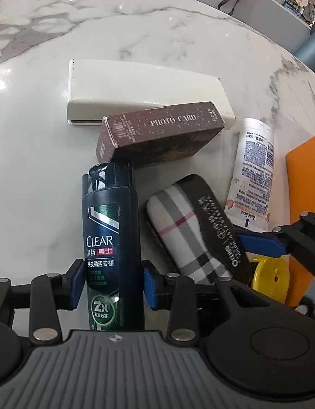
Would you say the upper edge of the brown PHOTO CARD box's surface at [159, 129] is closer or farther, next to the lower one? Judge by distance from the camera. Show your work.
Normal (right, down, forward): (0.34, -0.20, -0.92)
Result: farther

